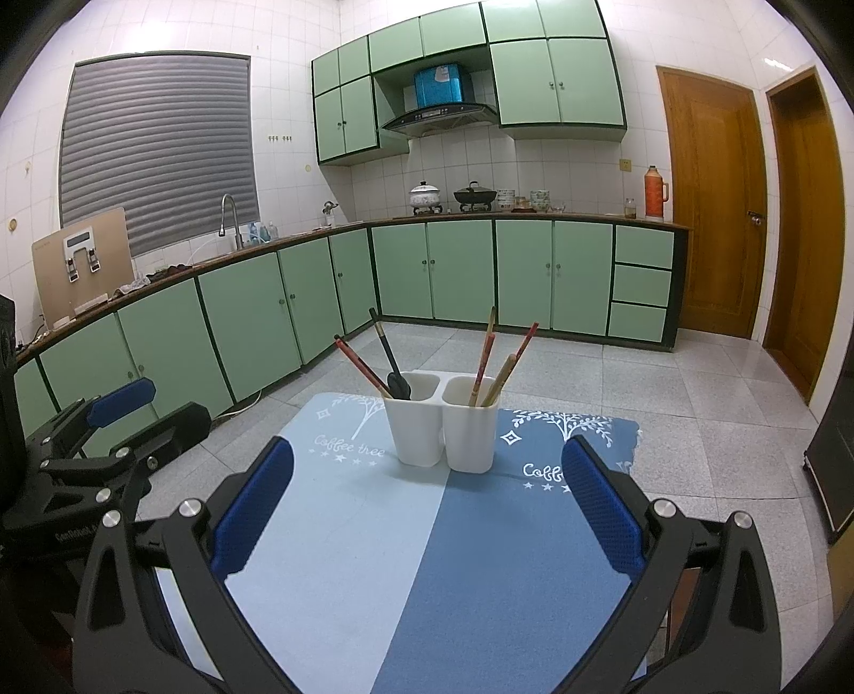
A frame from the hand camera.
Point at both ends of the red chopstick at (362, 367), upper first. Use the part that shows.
(334, 337) and (391, 397)
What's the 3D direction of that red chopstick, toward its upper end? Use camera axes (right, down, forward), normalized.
[-0.49, -0.67, -0.56]
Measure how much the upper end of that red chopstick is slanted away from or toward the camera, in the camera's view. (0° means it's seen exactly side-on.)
toward the camera by 30 degrees
